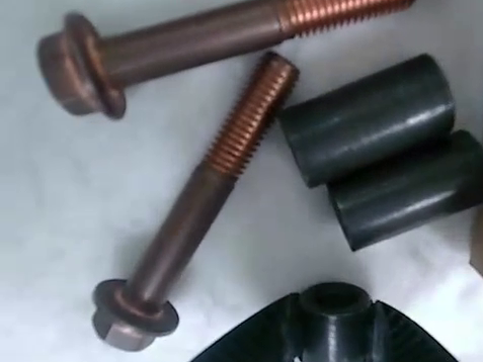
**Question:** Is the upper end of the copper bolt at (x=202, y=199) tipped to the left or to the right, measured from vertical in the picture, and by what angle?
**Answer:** 31° to the right

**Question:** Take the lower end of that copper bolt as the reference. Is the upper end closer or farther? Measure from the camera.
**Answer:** closer

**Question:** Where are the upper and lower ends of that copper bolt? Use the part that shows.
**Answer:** (x=286, y=59) and (x=113, y=345)

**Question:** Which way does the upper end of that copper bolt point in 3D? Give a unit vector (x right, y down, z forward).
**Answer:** (0.52, -0.84, -0.14)

